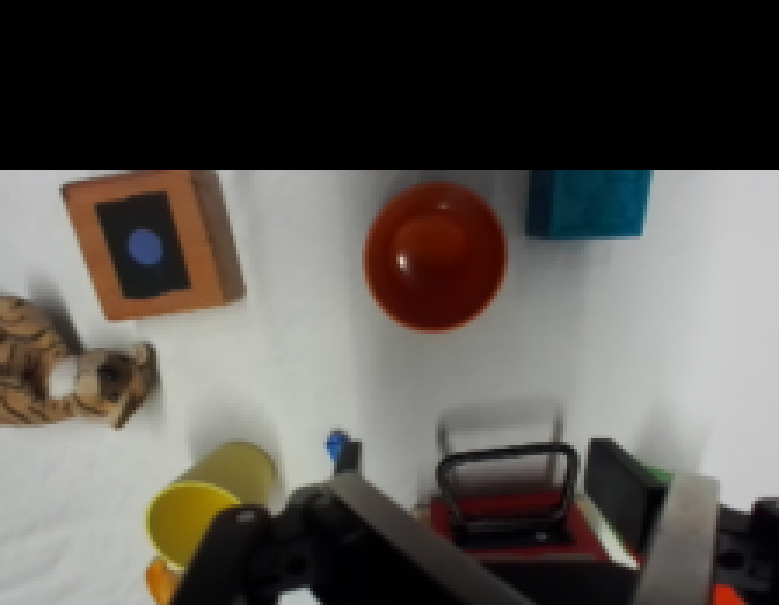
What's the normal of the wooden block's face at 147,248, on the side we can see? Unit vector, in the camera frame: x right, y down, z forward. x=-0.04, y=0.13, z=-0.99
